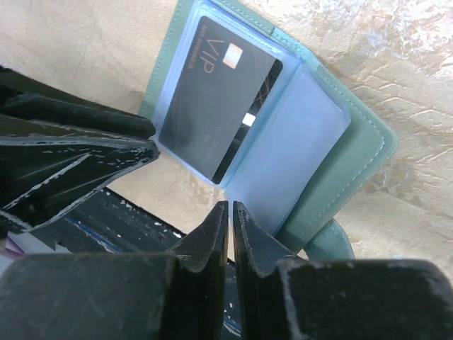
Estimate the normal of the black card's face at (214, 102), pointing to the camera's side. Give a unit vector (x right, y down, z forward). x=-0.47, y=0.33, z=-0.82
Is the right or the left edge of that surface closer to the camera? right
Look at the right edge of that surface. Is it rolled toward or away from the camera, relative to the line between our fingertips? toward
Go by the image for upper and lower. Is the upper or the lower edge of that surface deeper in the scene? lower
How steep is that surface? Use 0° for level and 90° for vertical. 2°
